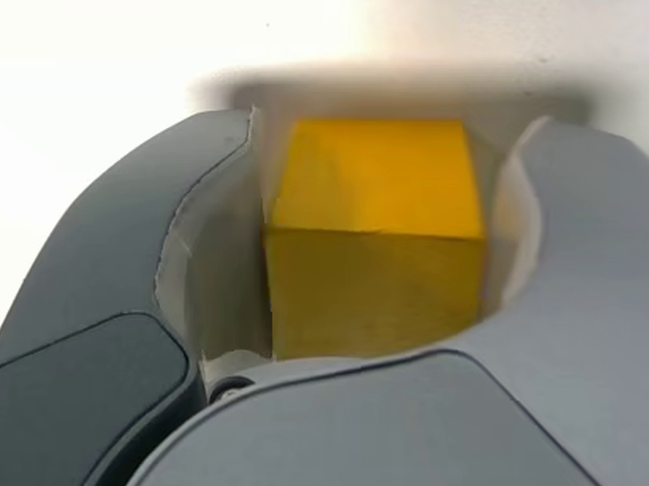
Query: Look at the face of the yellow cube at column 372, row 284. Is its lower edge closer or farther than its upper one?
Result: Farther.
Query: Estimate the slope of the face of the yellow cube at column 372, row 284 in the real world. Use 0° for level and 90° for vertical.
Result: 7°.
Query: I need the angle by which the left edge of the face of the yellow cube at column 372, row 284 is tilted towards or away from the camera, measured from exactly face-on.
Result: 3° away from the camera.
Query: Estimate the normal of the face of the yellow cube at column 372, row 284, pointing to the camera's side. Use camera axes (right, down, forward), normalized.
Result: (-0.10, 0.56, -0.82)
